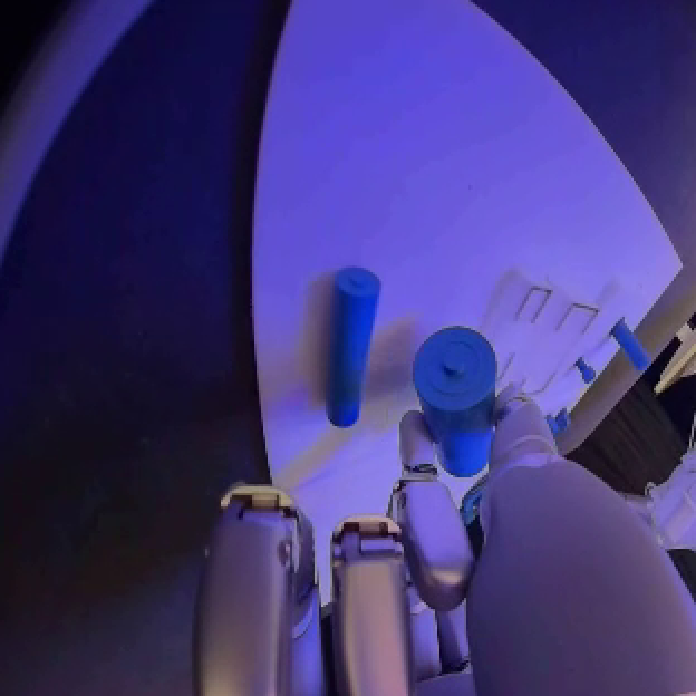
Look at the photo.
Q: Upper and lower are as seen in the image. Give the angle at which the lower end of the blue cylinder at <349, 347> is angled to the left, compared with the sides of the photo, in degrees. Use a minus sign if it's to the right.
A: 8
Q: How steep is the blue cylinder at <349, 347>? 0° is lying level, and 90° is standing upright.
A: 1°
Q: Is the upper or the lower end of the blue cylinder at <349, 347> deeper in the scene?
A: lower
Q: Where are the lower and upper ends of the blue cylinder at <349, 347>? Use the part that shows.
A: <340, 427> and <362, 268>
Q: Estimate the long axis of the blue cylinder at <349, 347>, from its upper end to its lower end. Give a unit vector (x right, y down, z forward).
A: (-0.12, 0.78, 0.61)
